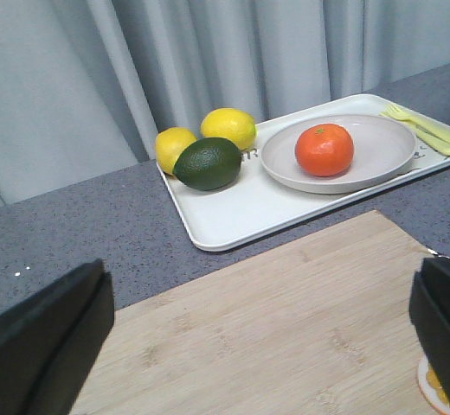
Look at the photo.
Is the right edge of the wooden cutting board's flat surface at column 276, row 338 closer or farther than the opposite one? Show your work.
Normal (right, down, forward): [-0.18, -0.81, -0.55]
Result: Closer
